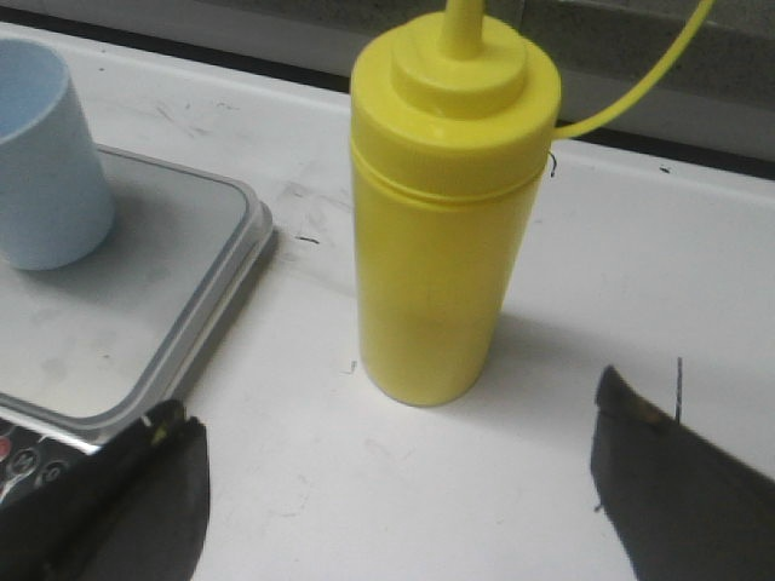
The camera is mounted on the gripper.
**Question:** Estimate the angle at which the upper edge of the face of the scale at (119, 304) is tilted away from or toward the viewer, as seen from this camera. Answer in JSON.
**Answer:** {"direction": "away", "degrees": 35}

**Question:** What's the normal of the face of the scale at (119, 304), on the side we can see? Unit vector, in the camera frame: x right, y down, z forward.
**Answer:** (0.02, -0.56, -0.83)

